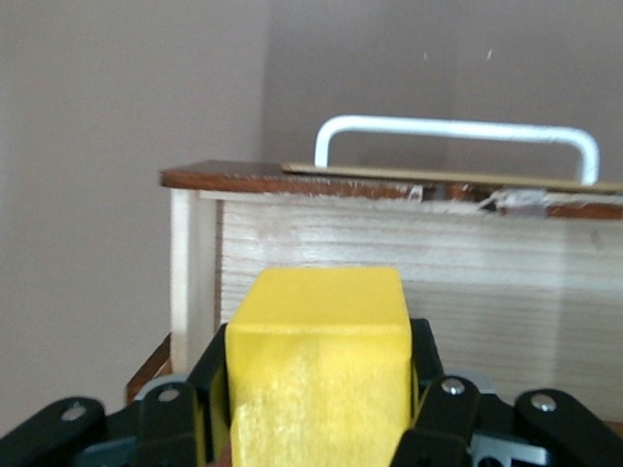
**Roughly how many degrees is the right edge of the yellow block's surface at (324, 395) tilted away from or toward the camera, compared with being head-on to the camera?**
4 degrees toward

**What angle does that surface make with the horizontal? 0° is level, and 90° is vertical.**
2 degrees

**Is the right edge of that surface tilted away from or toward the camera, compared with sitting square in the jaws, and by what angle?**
1 degree toward

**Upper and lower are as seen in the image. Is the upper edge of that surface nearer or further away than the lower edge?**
nearer

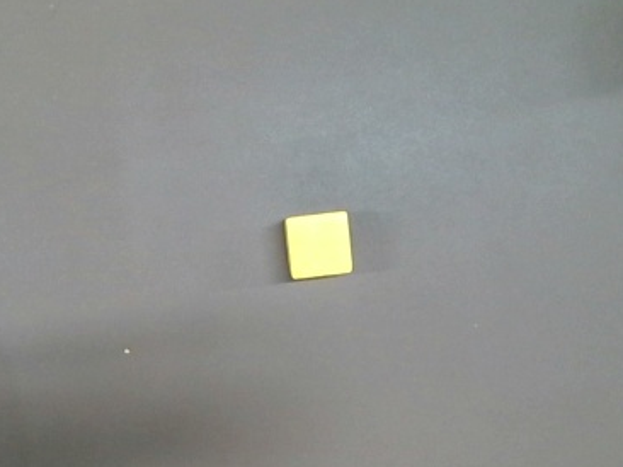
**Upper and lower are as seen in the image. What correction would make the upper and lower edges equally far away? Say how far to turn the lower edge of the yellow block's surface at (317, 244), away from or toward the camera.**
turn it 4 degrees toward the camera

